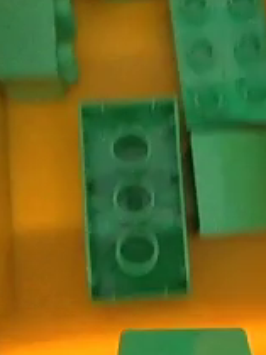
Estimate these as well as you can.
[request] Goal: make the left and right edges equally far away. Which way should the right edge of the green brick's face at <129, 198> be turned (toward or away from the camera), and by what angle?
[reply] turn it away from the camera by 5 degrees
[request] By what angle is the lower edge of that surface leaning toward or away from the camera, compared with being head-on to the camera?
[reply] toward the camera by 4 degrees
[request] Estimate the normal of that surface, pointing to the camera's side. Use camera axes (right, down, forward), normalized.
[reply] [-0.09, -0.10, -0.99]
